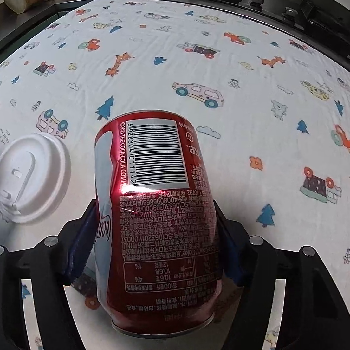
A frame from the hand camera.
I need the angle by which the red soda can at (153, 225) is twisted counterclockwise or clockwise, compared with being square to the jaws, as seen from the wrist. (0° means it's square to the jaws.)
5 degrees CCW
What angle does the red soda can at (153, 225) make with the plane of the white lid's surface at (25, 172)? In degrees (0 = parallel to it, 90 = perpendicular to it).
2 degrees
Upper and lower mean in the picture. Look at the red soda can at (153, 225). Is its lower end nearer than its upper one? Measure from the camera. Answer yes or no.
Yes
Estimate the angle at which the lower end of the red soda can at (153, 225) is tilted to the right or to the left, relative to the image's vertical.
4 degrees right
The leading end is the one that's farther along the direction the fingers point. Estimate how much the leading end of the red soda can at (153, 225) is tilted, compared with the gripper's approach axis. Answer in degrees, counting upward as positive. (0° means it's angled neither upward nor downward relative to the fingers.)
48
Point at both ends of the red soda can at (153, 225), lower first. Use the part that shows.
(162, 337) and (145, 110)
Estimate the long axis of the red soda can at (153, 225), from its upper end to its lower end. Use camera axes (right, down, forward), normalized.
(0.11, 0.93, -0.35)
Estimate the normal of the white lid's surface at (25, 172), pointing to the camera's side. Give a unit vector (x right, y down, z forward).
(0.00, -0.39, -0.92)
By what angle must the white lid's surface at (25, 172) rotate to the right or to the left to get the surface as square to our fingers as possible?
Turn it 8 degrees right
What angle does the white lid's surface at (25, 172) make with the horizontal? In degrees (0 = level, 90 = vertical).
1 degree
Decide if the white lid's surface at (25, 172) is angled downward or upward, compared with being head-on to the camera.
Up
